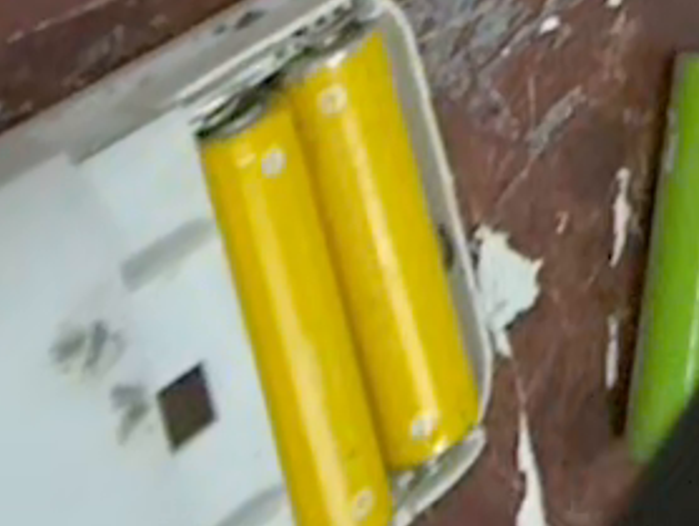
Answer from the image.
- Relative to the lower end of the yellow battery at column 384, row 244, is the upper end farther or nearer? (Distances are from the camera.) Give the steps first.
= Ends: upper column 333, row 46; lower column 437, row 453
Axis, lower to upper (right, down, forward): x=-0.32, y=-0.85, z=-0.41
Result: Nearer.
